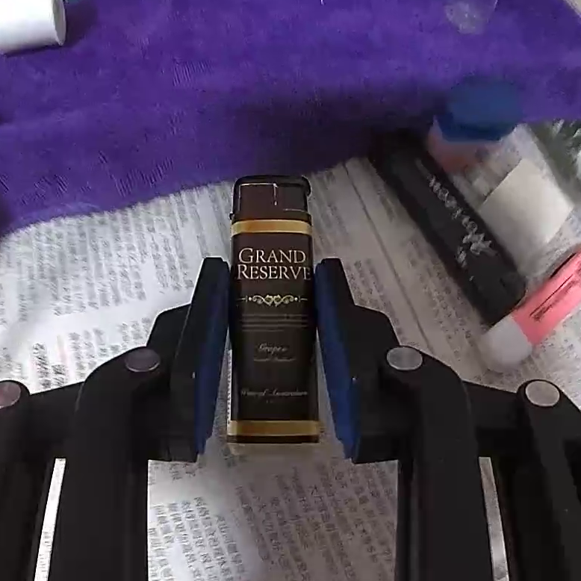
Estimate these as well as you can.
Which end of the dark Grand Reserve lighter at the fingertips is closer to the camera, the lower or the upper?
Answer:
Lower.
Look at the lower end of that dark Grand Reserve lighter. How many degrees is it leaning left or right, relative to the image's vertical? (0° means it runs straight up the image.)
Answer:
Right by 2 degrees.
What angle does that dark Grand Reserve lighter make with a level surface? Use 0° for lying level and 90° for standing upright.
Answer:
0 degrees.
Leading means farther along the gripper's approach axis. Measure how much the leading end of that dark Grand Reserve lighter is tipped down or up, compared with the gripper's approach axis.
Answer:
Up by 41 degrees.
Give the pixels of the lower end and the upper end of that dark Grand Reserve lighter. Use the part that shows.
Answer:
278,444 and 270,175
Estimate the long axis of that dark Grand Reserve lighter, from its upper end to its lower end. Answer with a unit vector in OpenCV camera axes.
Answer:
x=0.04, y=0.95, z=-0.30
